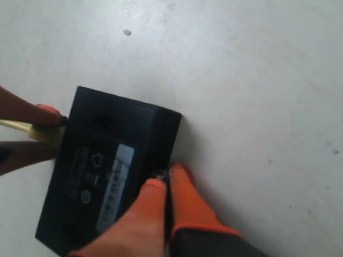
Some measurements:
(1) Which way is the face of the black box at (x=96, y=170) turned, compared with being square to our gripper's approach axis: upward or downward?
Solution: up
